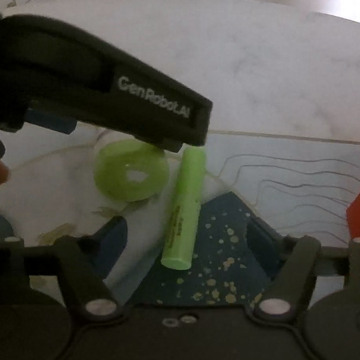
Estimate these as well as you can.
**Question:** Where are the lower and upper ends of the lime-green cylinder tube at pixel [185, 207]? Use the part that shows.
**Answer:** [175, 270] and [196, 145]

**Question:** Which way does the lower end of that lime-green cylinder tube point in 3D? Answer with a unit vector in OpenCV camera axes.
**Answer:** [-0.16, 0.81, -0.57]

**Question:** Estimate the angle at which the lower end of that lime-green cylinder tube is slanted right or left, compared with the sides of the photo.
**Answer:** Left by 10 degrees

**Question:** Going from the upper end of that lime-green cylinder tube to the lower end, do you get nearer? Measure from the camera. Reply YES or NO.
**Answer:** YES

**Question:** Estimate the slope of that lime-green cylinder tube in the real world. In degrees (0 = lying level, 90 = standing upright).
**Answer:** 1 degree

